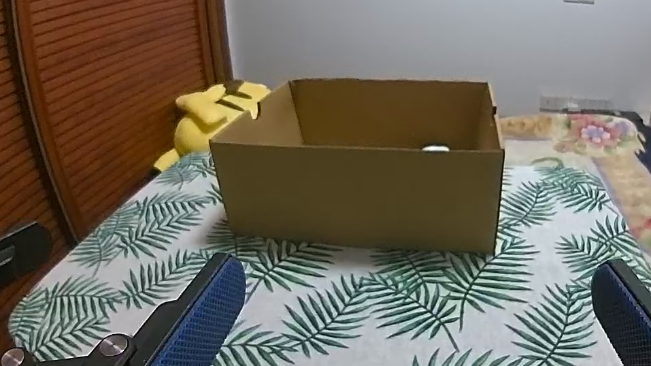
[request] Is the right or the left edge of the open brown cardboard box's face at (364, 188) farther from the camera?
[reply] The left edge.
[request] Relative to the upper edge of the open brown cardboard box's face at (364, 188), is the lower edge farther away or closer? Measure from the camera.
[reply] Farther away.
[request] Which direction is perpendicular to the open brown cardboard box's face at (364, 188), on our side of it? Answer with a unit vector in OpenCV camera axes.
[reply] x=-0.28, y=0.52, z=-0.81
